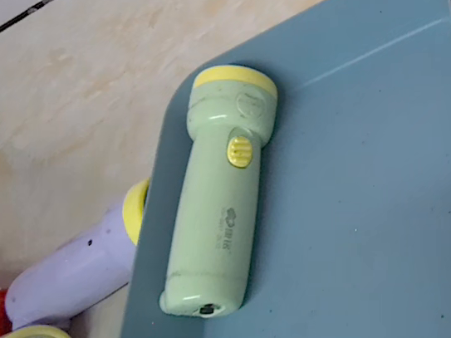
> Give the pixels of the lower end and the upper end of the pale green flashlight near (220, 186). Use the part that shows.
(203, 316) and (237, 65)
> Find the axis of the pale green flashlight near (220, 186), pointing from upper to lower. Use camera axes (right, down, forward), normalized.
x=-0.10, y=0.92, z=-0.38
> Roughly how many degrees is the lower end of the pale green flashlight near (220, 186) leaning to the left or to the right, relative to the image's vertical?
left by 8°
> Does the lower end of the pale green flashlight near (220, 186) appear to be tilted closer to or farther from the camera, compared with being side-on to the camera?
closer
